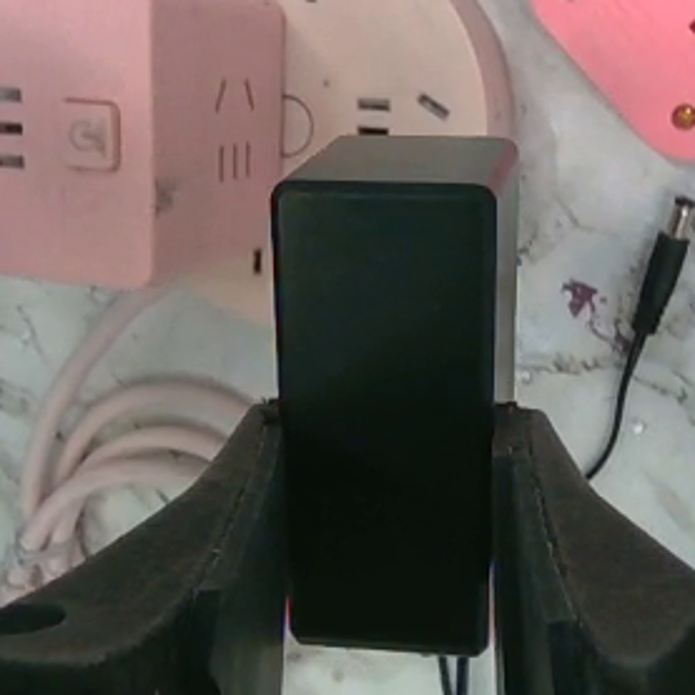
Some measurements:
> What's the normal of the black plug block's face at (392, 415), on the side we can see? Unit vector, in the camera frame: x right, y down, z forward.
x=-0.17, y=0.27, z=-0.95
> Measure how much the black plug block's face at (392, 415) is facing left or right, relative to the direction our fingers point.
Left by 4 degrees
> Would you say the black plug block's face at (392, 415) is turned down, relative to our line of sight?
Yes
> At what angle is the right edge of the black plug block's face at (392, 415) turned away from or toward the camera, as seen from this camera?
Toward the camera by 7 degrees
